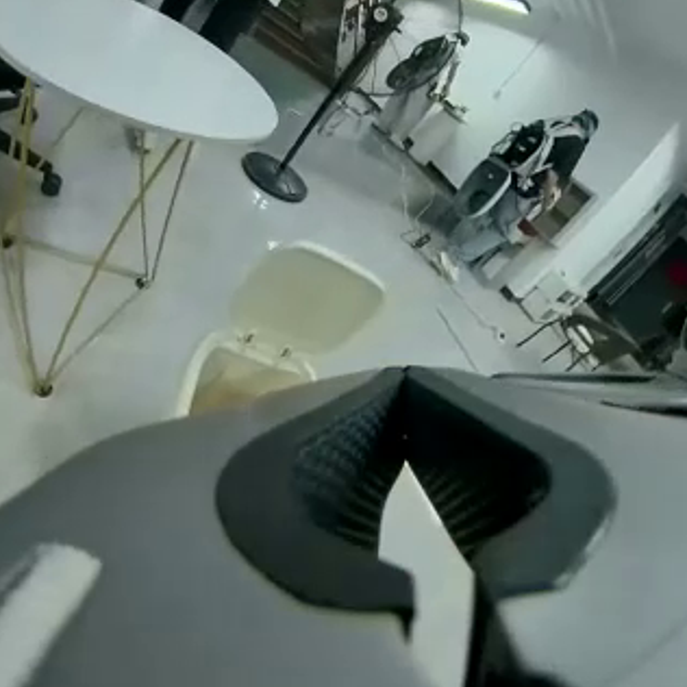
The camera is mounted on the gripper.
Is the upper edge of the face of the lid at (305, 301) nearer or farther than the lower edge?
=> Nearer
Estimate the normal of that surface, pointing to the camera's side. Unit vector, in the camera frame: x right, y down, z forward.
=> [-0.06, 0.83, -0.55]
